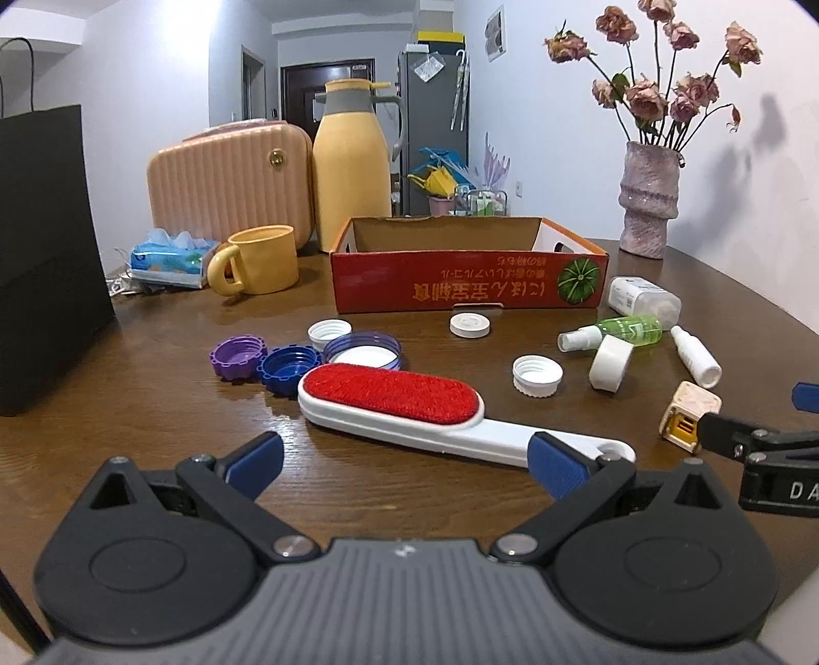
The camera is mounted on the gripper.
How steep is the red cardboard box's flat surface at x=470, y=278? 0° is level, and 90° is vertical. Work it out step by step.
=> Normal (right, down, forward): x=0.05, y=0.50, z=-0.87
Up: x=-0.01, y=-0.89, z=-0.46
Result: 87 degrees
